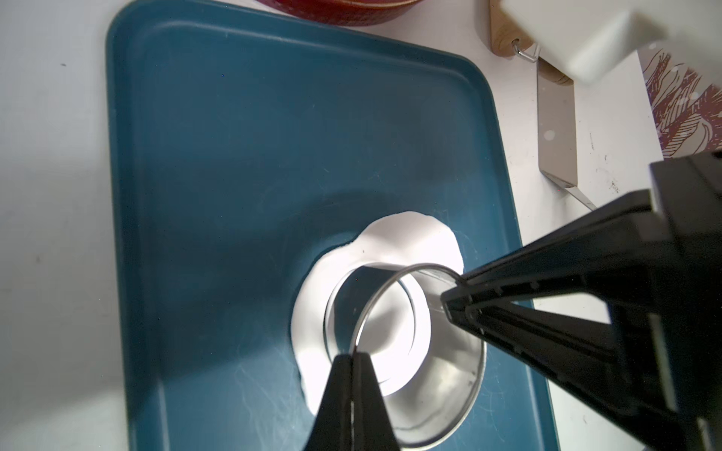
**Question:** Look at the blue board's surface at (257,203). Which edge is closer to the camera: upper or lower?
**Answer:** lower

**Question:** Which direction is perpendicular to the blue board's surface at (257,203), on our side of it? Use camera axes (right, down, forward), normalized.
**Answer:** (0.42, -0.12, -0.90)

